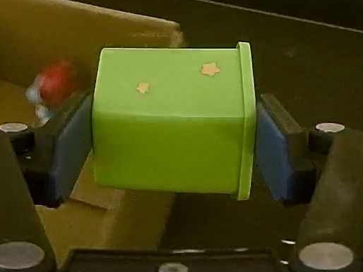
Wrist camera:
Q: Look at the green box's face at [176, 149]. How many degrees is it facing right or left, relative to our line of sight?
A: 8° left
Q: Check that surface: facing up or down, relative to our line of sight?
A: down
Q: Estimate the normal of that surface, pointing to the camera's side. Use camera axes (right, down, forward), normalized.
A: (-0.10, 0.49, -0.87)
